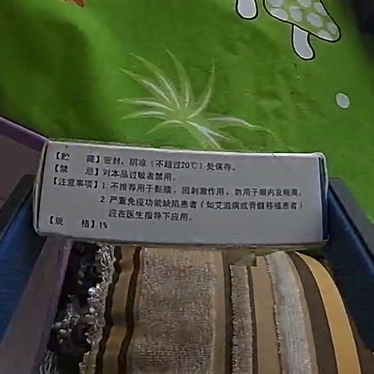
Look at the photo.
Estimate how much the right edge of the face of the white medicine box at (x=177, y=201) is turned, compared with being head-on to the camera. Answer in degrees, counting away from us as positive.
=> 4
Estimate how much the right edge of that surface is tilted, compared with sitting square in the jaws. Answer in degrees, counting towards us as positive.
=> -4
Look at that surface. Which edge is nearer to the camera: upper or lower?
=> Lower.
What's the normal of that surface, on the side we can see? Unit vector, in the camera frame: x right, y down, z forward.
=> x=0.10, y=-0.18, z=-0.98
